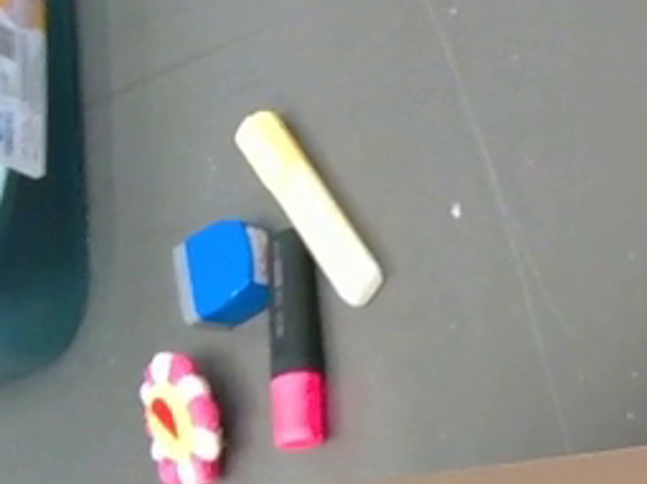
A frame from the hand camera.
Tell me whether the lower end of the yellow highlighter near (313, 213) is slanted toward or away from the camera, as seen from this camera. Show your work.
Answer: Ends: lower (373, 300); upper (246, 117)
Axis, upper to lower (right, down, forward): x=0.40, y=0.64, z=-0.66
Result: toward
